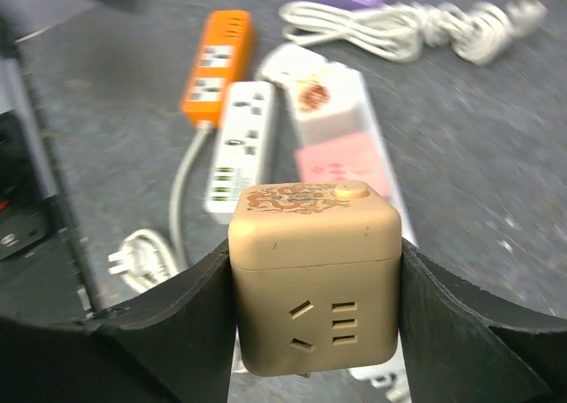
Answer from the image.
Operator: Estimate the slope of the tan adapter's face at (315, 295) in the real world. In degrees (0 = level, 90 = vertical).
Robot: 40°
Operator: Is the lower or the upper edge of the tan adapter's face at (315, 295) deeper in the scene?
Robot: the lower edge
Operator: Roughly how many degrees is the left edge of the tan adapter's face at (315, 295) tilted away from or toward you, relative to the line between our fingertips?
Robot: 6° toward me
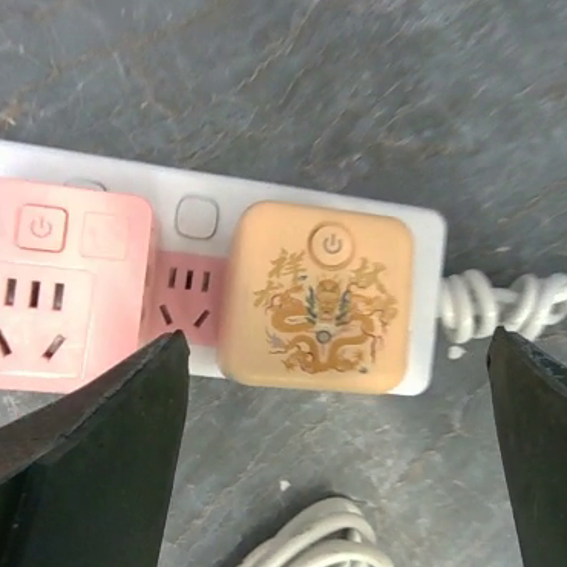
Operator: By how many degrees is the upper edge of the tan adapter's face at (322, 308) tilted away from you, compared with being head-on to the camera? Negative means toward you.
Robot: 5
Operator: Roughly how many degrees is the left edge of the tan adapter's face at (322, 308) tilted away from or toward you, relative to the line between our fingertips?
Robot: 13° toward me
